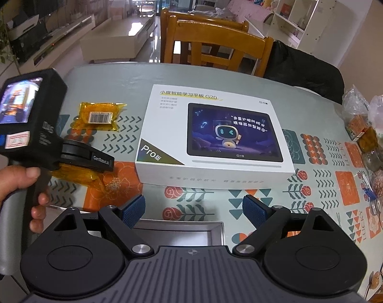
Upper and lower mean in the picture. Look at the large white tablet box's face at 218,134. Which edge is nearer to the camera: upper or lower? the lower edge
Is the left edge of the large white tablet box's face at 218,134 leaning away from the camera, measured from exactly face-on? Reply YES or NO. NO
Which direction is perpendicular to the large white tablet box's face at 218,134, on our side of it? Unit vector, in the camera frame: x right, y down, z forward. x=0.13, y=-0.54, z=-0.83
